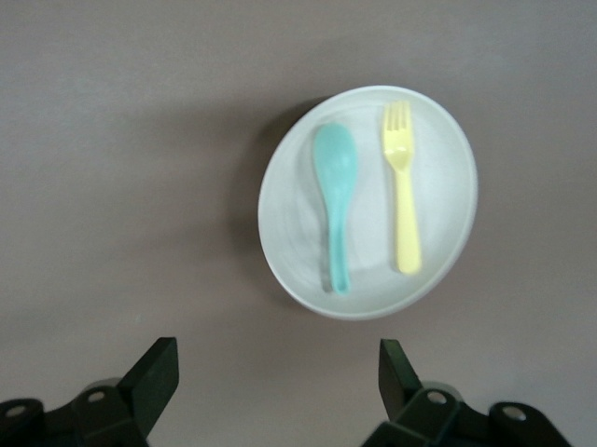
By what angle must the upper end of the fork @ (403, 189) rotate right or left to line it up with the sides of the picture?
turn it 6° right
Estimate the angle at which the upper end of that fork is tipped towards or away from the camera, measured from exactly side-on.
15° towards
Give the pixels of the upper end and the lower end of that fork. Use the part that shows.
(394, 101) and (411, 274)
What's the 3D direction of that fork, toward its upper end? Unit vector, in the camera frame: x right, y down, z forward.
[-0.18, -0.94, -0.30]
